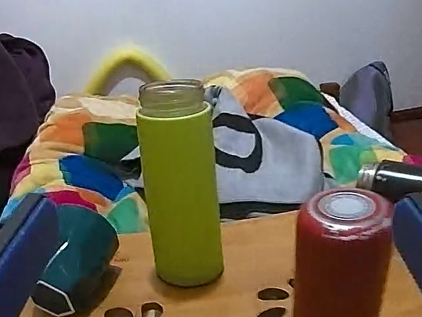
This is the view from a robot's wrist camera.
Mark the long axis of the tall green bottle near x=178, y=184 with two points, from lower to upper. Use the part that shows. x=194, y=287 and x=165, y=81
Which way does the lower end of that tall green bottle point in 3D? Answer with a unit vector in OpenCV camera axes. x=0.09, y=0.93, z=0.37
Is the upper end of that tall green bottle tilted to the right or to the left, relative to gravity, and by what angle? Left by 2°.
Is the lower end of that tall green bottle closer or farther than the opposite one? Farther.
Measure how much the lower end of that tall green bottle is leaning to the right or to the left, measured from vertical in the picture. Right by 8°.
